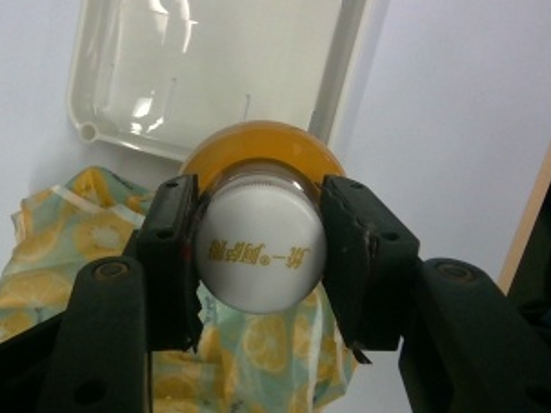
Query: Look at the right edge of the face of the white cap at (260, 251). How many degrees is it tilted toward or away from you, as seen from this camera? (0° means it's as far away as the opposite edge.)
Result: 2° away
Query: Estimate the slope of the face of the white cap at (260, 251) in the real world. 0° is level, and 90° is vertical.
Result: 5°
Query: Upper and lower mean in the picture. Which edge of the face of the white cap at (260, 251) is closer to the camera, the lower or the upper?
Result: Upper
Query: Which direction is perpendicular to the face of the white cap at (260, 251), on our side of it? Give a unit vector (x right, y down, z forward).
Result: (0.08, 0.22, -0.97)
